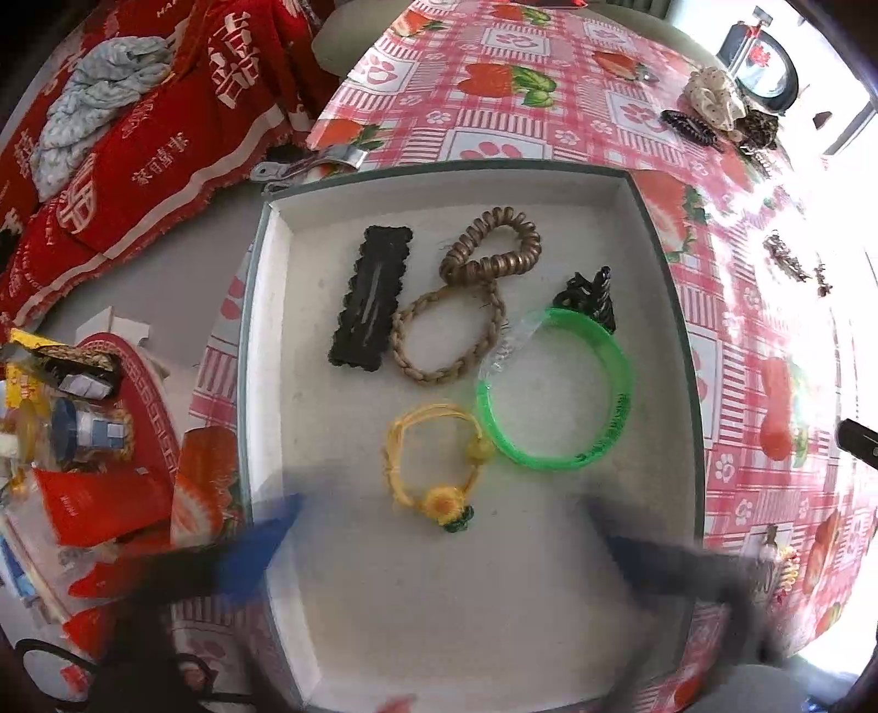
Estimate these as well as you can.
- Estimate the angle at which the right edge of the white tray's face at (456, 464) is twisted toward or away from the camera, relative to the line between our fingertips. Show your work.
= Normal (right, down, forward): x=-0.07, y=-0.22, z=-0.97
Line between the fingertips: x=1.00, y=0.01, z=0.00
Result: toward the camera by 4°
